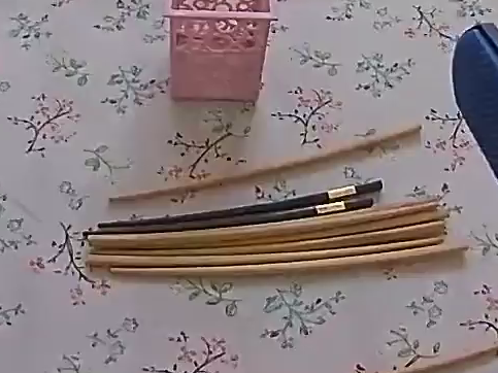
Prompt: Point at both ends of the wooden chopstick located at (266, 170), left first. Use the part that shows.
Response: (107, 200) and (421, 127)

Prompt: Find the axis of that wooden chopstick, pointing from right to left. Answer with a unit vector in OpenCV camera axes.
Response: [-0.95, 0.22, -0.20]

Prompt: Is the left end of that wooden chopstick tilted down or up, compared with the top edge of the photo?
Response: Down

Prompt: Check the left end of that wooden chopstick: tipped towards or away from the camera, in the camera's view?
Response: Towards

